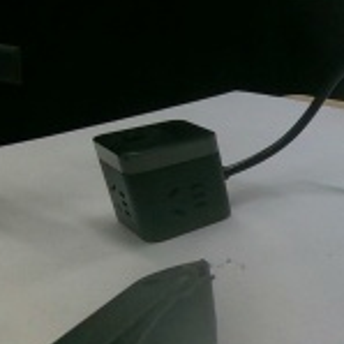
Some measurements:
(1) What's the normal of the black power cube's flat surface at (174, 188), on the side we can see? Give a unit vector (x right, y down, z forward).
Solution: (0.31, 0.23, -0.92)
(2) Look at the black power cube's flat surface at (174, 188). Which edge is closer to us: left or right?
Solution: Left.
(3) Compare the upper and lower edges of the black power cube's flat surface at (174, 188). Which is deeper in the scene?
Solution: Lower.
